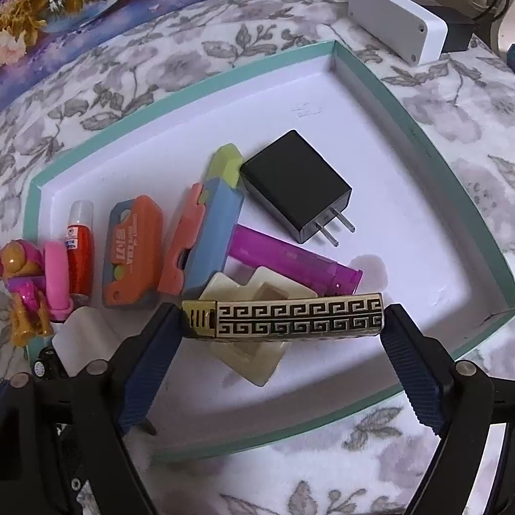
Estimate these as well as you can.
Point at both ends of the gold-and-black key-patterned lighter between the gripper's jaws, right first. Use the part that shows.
(384, 314) and (181, 320)
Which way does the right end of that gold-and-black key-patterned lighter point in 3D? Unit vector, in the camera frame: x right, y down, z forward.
[0.99, -0.05, -0.17]
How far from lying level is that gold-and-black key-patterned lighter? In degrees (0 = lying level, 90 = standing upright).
1 deg.
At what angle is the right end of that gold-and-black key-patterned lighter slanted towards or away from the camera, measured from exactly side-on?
6 deg towards.
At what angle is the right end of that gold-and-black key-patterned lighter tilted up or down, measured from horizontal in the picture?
2 deg up.
